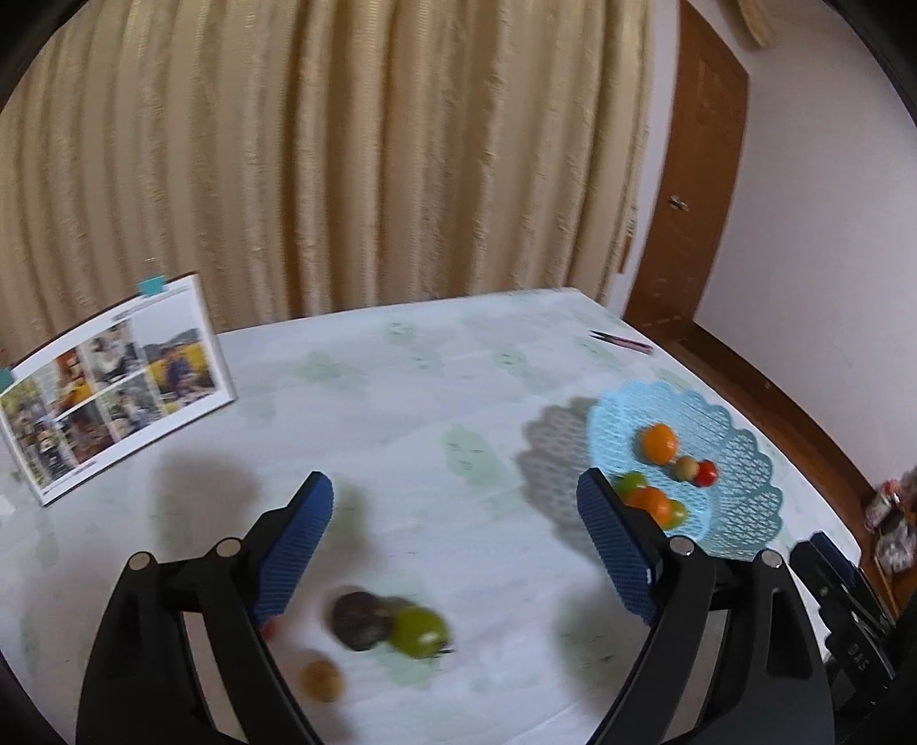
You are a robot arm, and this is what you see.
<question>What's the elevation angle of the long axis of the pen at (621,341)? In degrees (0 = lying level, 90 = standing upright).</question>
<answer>1°</answer>
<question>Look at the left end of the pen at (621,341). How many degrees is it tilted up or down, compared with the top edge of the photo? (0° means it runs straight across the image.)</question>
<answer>Up by 15°</answer>
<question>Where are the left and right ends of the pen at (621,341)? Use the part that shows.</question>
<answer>(588,333) and (654,351)</answer>
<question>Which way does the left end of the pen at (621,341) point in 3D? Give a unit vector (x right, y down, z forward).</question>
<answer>(-0.96, -0.23, 0.17)</answer>
